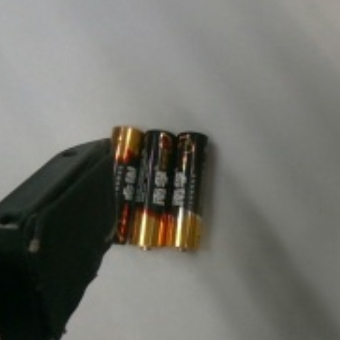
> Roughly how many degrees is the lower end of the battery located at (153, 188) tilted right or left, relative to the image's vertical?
left by 9 deg
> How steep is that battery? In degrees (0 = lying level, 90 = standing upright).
2 deg
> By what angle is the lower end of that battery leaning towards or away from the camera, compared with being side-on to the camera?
towards by 7 deg
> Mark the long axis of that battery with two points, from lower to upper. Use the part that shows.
(143, 249) and (162, 130)
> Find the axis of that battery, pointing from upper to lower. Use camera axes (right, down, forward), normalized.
[-0.14, 0.98, -0.17]
